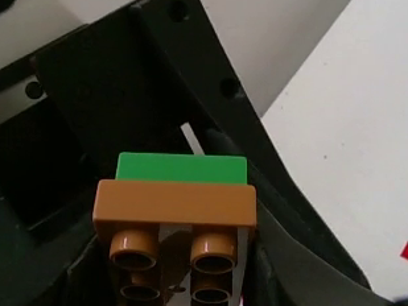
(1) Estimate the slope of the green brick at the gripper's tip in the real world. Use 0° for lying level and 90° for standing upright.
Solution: 53°.
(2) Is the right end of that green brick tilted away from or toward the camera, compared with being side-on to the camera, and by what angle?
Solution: Toward by 3°.
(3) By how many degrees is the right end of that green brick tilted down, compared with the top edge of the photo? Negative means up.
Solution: 4
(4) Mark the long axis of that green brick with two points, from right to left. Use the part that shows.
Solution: (248, 173) and (116, 164)
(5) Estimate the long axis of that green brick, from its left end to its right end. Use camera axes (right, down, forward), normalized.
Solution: (1.00, 0.07, -0.02)
